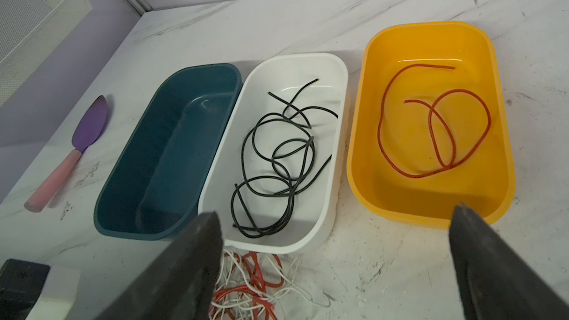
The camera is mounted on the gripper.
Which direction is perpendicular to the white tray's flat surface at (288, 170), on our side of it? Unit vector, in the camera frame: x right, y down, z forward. x=-0.40, y=-0.39, z=-0.83
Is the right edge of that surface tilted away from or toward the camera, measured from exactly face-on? Toward the camera.
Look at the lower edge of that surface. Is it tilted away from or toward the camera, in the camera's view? Toward the camera.
